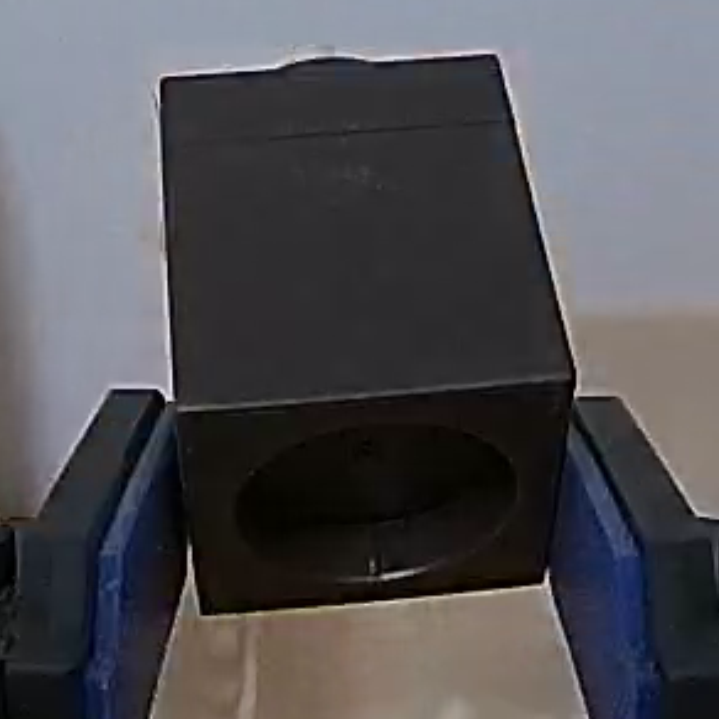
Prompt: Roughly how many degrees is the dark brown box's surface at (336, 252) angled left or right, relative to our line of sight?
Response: left by 1 degree

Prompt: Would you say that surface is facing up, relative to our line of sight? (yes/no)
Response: yes

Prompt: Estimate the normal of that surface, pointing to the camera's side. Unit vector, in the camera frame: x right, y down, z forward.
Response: x=-0.01, y=-0.68, z=-0.74

